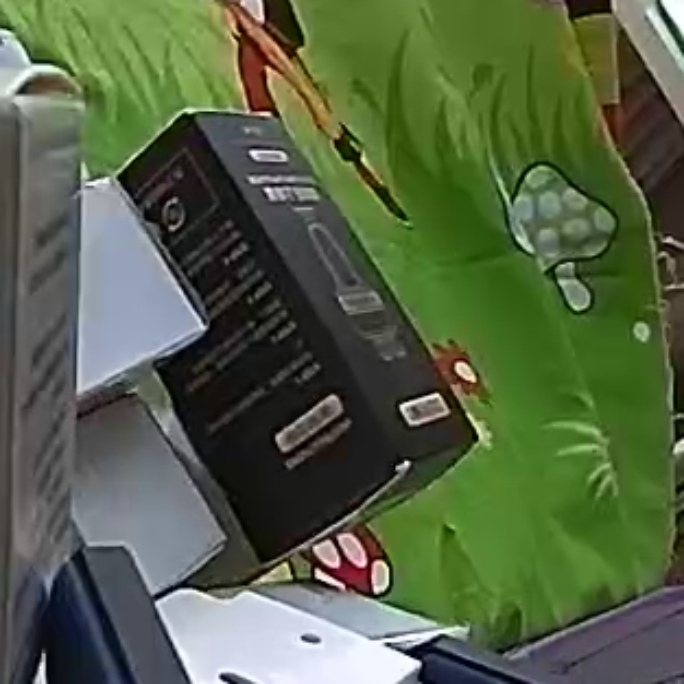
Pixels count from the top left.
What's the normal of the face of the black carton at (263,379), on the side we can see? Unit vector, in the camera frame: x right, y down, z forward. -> [-0.43, 0.08, -0.90]
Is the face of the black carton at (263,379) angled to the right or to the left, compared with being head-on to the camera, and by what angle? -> To the left by 29°.
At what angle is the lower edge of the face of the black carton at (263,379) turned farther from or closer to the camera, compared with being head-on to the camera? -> Farther from the camera by 7°.
